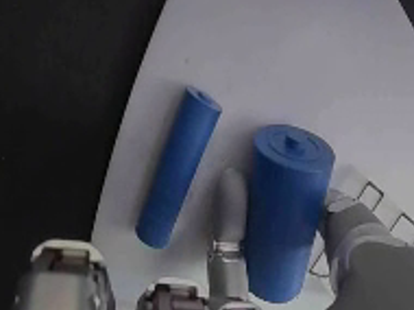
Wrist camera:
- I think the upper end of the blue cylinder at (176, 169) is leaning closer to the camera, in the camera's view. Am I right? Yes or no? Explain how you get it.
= Ends: upper (207, 95); lower (149, 245)
Axis, lower to upper (right, down, forward): (0.45, -0.85, -0.27)
Result: Yes.
